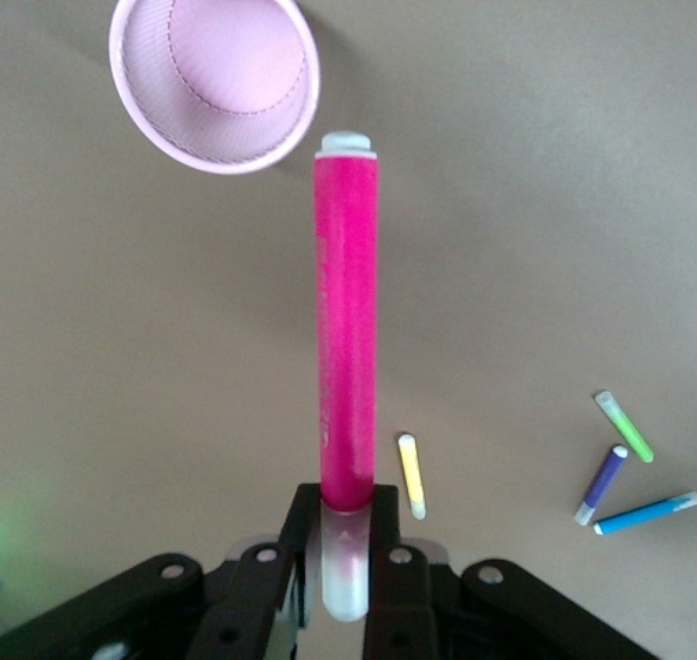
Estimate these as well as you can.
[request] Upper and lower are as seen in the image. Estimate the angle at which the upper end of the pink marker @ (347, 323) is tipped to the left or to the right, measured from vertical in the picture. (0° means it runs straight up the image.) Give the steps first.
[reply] Ends: upper (344, 132); lower (350, 510)
Result: 1 degree left
